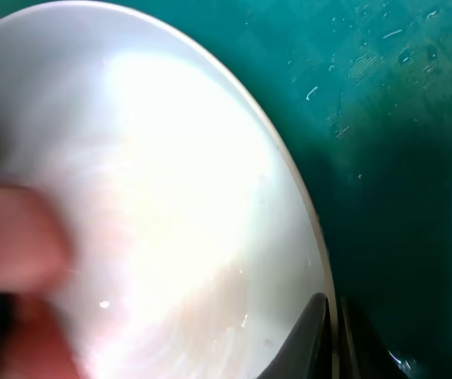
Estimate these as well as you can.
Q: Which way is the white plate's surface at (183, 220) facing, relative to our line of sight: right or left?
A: Left
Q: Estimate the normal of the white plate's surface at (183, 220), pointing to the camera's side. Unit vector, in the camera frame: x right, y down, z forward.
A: (-0.56, 0.06, -0.82)
